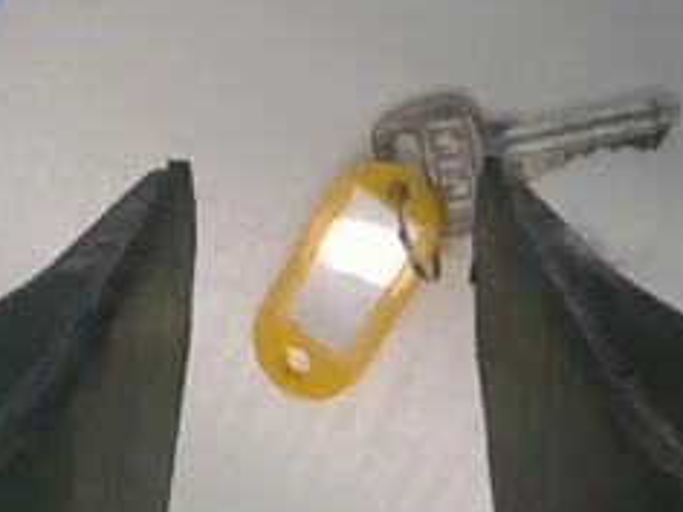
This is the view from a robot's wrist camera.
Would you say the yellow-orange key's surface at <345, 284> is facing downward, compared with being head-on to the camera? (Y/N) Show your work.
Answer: Normal (right, down, forward): [-0.30, 0.20, -0.93]
Result: Y
